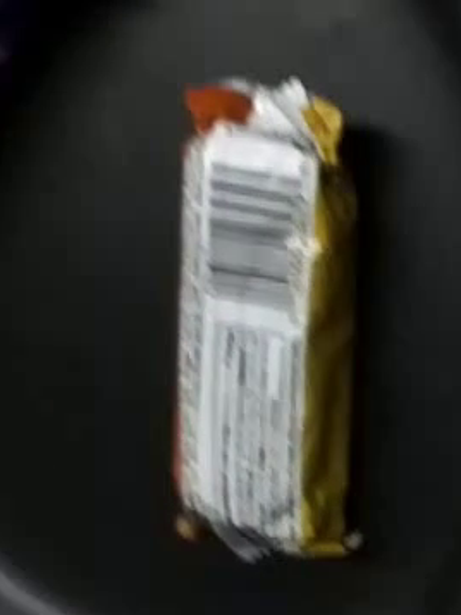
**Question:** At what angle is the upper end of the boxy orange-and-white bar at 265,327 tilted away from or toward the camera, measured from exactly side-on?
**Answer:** 10° toward the camera

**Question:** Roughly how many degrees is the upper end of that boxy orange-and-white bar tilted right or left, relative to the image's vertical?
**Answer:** 1° right

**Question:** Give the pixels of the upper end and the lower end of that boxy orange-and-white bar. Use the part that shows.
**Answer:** 270,76 and 261,559

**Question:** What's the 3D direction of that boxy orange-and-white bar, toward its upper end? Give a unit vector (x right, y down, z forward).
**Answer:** [0.05, -0.99, -0.15]

